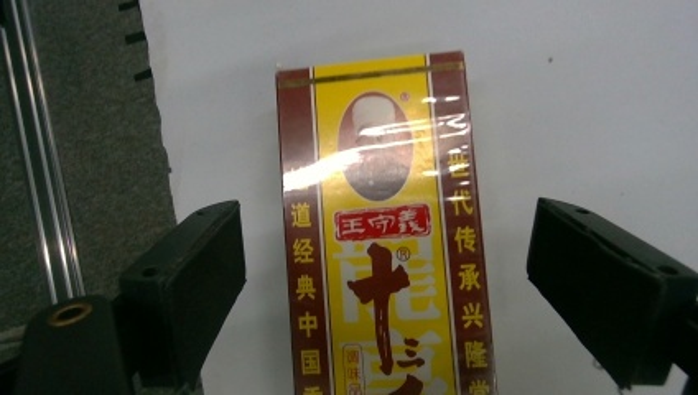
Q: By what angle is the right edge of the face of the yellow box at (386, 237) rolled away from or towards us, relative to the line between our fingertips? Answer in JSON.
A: {"direction": "towards", "degrees": 6}
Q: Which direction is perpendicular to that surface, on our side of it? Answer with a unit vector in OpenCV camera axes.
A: x=-0.10, y=-0.08, z=-0.99
